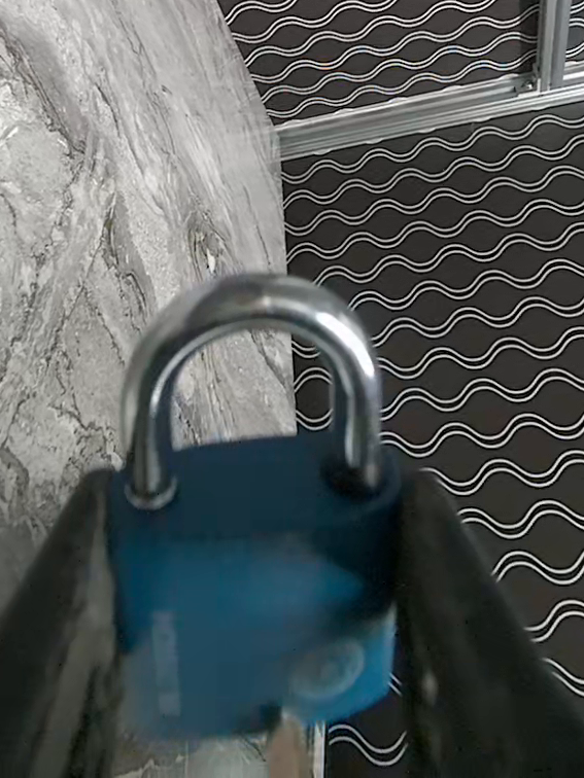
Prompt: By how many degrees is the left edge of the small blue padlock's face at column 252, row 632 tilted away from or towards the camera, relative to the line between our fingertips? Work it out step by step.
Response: Normal (right, down, forward): x=0.12, y=0.65, z=-0.75
Line between the fingertips: x=1.00, y=-0.01, z=0.04
Result: 4 degrees towards

